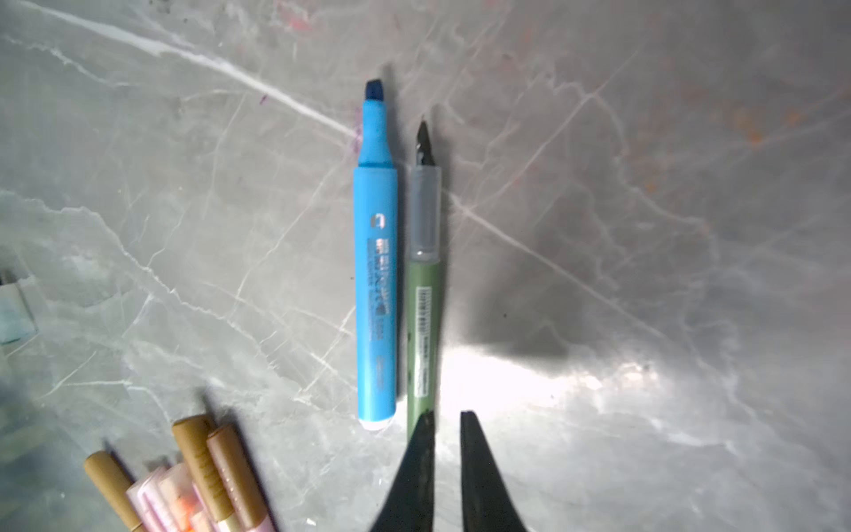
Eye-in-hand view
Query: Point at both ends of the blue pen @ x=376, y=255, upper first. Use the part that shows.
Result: x=374, y=79 and x=379, y=429
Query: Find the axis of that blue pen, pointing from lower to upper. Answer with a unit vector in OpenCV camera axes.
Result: x=0.02, y=-0.97, z=-0.23
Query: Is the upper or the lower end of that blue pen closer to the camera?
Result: Upper
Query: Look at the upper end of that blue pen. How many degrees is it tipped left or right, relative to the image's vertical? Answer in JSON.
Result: {"direction": "left", "degrees": 1}
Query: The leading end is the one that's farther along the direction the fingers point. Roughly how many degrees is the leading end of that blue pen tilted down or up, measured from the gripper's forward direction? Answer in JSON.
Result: {"direction": "up", "degrees": 75}
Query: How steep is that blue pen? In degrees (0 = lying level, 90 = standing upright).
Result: 3 degrees
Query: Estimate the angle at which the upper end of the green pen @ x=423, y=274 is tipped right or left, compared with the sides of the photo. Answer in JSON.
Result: {"direction": "right", "degrees": 1}
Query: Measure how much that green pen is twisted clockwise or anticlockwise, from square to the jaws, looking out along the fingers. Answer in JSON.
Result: {"direction": "clockwise", "degrees": 2}
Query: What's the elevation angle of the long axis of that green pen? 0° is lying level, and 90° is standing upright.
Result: 2 degrees
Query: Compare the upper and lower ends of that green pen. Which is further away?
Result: Lower
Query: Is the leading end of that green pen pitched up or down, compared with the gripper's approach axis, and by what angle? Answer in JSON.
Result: {"direction": "up", "degrees": 75}
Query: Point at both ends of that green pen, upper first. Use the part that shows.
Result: x=426, y=119 and x=420, y=438
